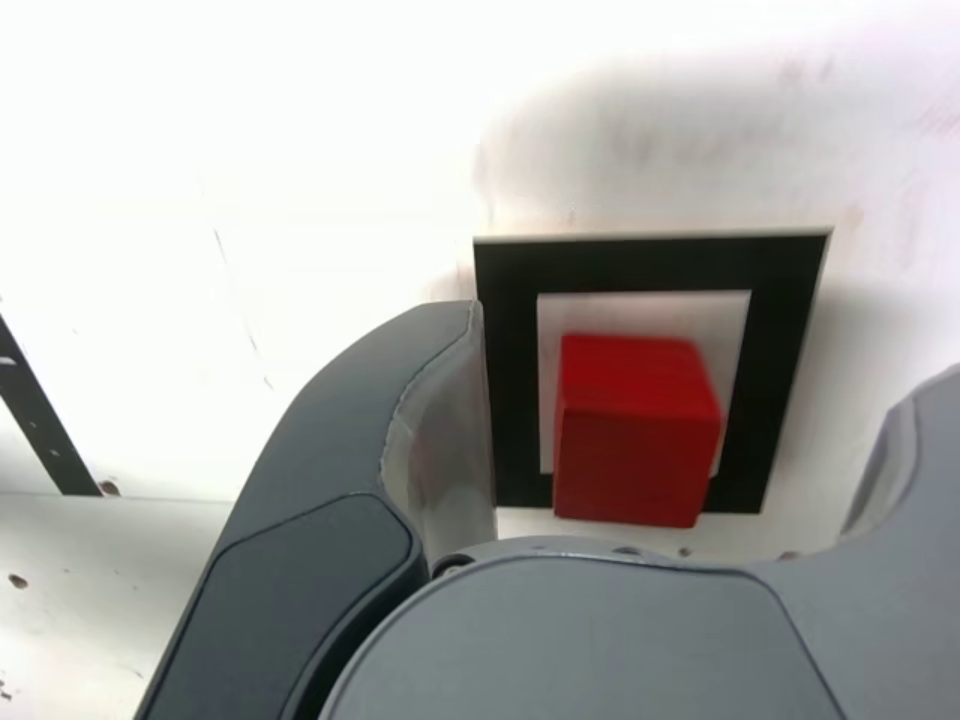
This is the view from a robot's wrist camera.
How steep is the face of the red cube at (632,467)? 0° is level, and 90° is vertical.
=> 3 deg
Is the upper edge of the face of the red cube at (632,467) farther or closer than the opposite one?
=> Closer
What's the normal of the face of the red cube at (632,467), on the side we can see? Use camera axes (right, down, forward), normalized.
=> (-0.14, 0.48, -0.86)
